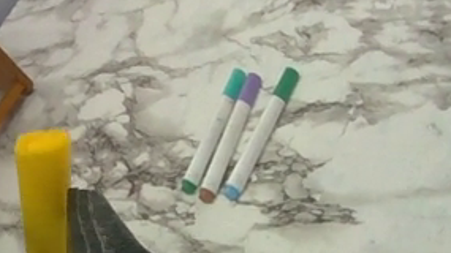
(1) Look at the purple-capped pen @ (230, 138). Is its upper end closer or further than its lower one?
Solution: Further
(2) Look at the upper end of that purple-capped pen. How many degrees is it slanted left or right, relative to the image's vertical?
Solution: Right by 23°
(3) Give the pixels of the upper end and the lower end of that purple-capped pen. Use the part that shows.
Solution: (257, 74) and (203, 202)
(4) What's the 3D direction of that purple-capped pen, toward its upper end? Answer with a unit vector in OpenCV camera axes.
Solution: [0.33, -0.78, 0.54]
